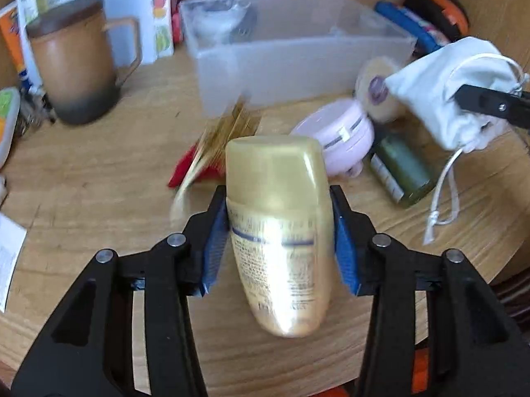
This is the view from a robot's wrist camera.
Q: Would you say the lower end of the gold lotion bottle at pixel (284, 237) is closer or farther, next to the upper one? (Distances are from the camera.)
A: Farther
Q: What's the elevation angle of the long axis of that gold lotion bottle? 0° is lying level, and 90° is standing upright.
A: 47 deg
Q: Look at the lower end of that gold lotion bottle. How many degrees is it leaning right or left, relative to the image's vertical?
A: Right by 4 deg
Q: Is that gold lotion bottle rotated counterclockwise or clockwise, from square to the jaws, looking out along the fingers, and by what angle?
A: Counterclockwise by 5 deg
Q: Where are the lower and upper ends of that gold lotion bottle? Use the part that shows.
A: (292, 337) and (276, 134)
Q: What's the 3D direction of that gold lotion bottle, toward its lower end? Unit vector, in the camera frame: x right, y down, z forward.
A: (0.08, 0.95, 0.29)
